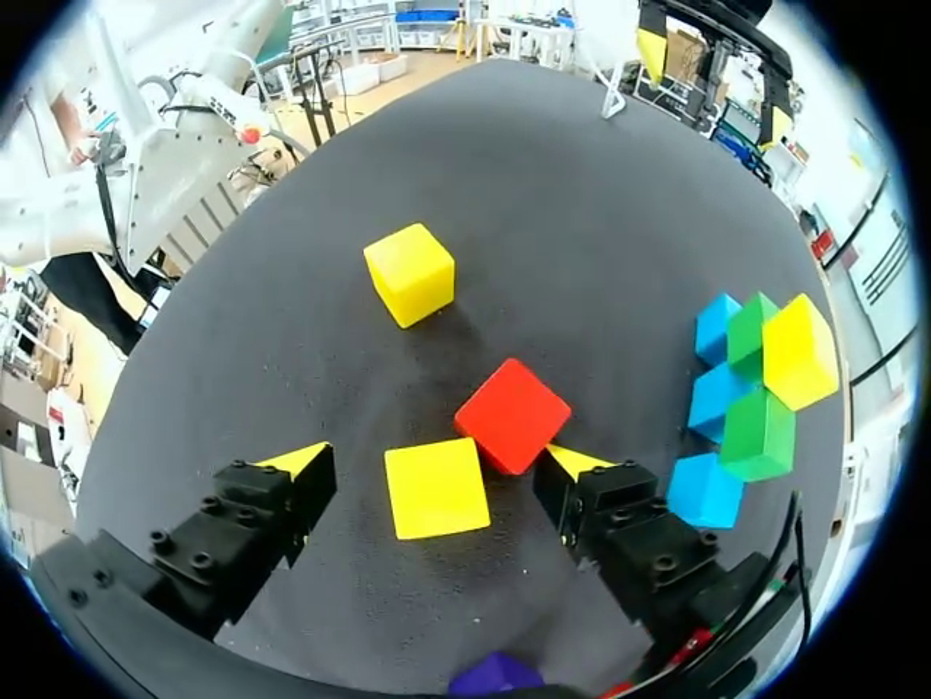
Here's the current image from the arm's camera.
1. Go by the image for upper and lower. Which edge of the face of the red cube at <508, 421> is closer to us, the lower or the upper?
lower
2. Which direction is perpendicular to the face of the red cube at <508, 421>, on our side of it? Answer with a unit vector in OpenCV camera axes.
x=0.00, y=-0.37, z=-0.93
